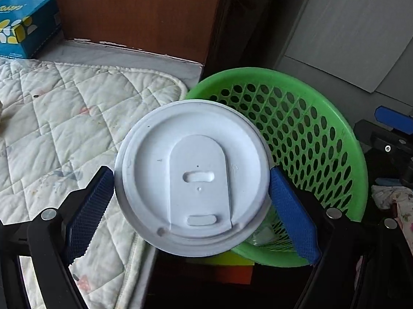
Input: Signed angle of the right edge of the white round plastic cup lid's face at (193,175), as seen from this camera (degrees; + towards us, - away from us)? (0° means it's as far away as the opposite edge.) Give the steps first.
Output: Normal (right, down, forward): x=0.07, y=-0.28, z=-0.96
Result: -1
